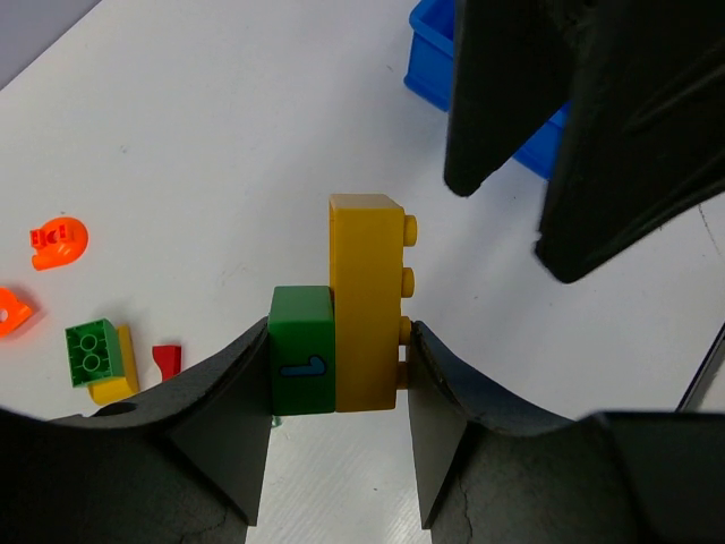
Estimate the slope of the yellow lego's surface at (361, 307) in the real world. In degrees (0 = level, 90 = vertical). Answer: 29 degrees.
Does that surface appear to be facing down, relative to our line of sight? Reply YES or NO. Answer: YES
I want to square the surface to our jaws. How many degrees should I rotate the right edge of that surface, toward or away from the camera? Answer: Turn it toward the camera by 6 degrees.
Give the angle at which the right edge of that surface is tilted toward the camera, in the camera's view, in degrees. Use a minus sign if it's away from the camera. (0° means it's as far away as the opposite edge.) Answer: -6
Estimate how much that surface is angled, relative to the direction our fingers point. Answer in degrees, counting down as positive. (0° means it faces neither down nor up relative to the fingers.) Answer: -35
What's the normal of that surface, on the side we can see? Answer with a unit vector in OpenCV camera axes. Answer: x=0.10, y=0.26, z=-0.96
